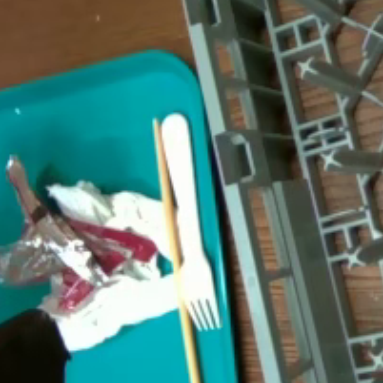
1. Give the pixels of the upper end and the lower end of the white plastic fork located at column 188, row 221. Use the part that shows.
column 173, row 115 and column 204, row 331
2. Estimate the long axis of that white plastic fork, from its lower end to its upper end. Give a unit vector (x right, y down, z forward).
x=-0.15, y=-0.98, z=0.11
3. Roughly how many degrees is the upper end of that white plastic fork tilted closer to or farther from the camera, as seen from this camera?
Farther by 4 deg.
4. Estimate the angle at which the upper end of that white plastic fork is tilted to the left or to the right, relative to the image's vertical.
Left by 8 deg.
